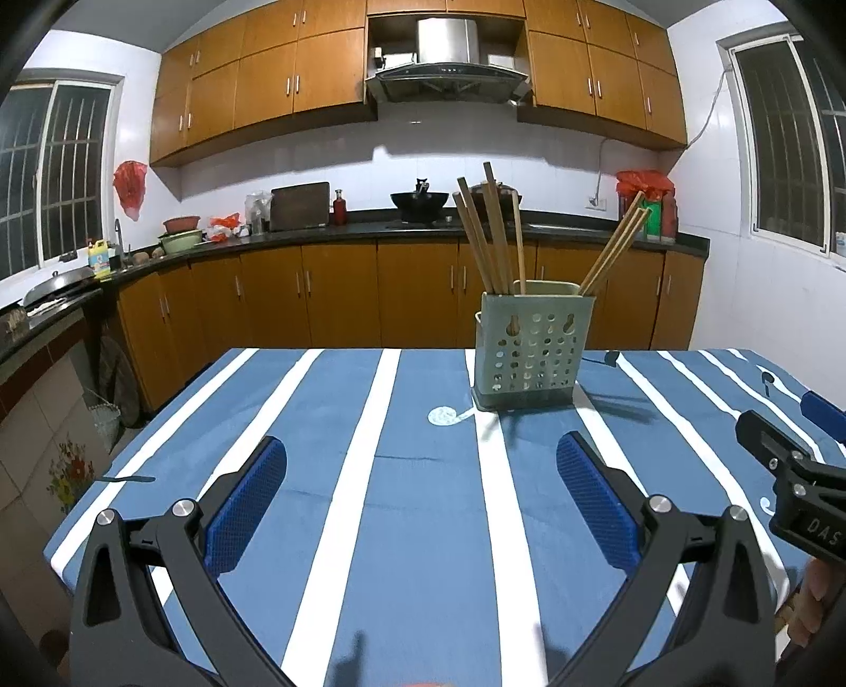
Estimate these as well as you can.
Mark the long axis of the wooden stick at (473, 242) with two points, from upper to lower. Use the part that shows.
(455, 192) and (490, 294)
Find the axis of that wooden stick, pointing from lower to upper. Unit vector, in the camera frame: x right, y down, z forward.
(-0.37, -0.68, -0.63)
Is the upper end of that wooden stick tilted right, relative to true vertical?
No.
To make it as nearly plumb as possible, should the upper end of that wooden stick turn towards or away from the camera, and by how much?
Turn it 22 deg away from the camera.
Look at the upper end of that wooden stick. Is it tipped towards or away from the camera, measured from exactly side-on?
Towards.
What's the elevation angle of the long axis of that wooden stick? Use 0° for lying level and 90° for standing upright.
62 deg.
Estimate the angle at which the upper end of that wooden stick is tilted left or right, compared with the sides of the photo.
19 deg left.
